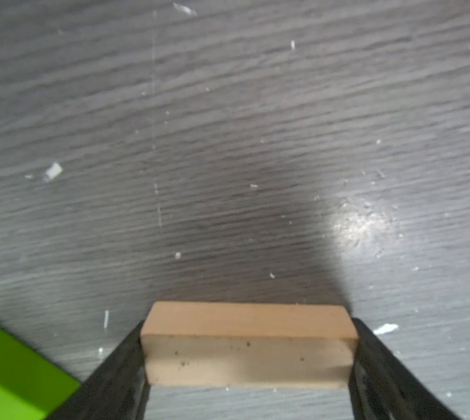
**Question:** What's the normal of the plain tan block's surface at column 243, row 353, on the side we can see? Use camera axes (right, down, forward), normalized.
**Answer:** x=-0.05, y=0.28, z=-0.96

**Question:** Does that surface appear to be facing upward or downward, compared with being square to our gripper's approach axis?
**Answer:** Up.

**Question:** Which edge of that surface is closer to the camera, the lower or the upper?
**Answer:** The upper edge.

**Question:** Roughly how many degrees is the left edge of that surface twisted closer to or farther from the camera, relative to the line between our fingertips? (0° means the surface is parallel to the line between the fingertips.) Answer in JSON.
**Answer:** {"direction": "farther", "degrees": 1}

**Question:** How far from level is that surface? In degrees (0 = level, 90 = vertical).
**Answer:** 5°.

